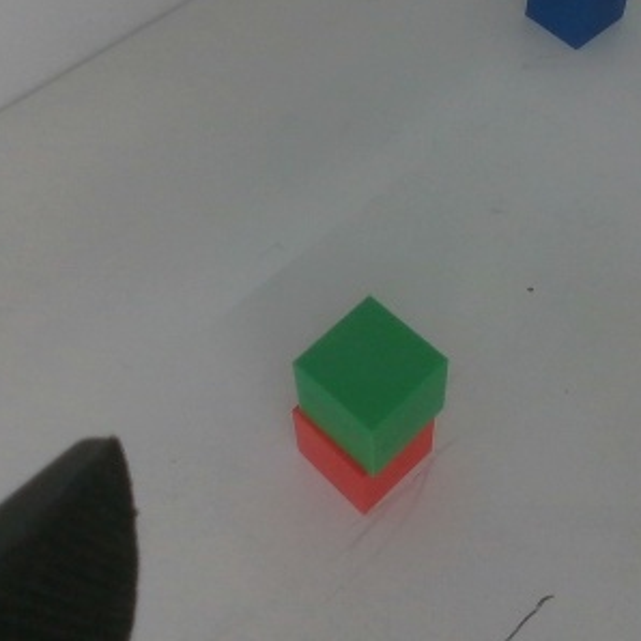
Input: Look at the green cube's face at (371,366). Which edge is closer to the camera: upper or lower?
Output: Lower
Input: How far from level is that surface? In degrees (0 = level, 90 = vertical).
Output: 8°
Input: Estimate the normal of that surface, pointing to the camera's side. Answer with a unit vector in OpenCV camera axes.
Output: (-0.05, -0.44, -0.90)
